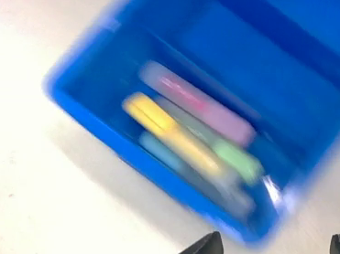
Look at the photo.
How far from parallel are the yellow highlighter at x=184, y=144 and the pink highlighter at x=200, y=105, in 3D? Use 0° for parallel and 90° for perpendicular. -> 8 degrees.
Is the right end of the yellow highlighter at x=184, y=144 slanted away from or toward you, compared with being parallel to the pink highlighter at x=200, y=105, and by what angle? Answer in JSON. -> {"direction": "away", "degrees": 5}
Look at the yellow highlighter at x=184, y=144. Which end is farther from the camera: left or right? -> The left end.
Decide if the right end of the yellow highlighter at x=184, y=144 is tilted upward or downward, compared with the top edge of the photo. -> Down.
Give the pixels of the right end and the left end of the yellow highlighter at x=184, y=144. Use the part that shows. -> x=234, y=187 and x=127, y=97
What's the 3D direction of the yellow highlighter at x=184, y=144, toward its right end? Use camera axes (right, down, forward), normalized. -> [0.71, 0.61, -0.36]
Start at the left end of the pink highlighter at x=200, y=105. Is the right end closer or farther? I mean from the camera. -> Closer.
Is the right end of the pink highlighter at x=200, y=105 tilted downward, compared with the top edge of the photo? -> Yep.
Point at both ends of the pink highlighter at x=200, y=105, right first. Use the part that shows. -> x=252, y=140 and x=143, y=67
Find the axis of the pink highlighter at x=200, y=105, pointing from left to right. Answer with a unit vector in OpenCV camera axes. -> [0.74, 0.51, -0.44]
